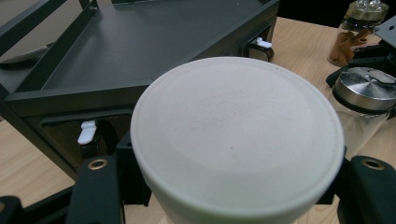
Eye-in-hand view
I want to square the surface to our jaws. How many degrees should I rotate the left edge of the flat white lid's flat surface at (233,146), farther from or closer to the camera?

turn it 1 deg closer to the camera

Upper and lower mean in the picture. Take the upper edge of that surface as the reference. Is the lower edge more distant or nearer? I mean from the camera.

nearer

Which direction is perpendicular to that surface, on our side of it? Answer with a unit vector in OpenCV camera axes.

x=-0.02, y=-0.65, z=-0.76

